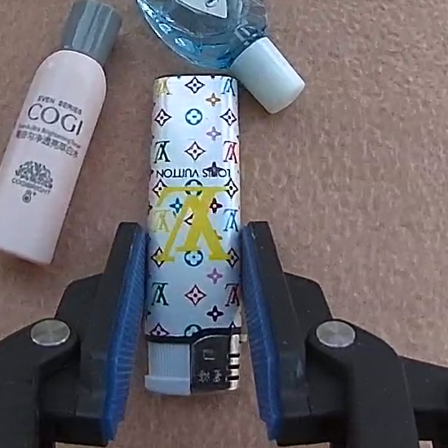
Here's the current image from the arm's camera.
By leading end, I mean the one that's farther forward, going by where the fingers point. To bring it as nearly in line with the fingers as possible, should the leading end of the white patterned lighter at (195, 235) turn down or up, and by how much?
Turn it down by 55°.

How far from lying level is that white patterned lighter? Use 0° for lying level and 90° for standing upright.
0°.

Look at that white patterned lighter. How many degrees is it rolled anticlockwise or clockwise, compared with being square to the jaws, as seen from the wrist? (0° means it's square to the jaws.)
Clockwise by 2°.

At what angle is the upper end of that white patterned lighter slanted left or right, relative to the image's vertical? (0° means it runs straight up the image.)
Right by 2°.

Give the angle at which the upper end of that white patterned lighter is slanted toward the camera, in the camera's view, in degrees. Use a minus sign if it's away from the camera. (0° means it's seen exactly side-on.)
-7

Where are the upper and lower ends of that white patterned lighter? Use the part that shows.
(200, 74) and (189, 395)

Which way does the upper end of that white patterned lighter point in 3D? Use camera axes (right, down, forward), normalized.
[0.02, -0.99, 0.13]

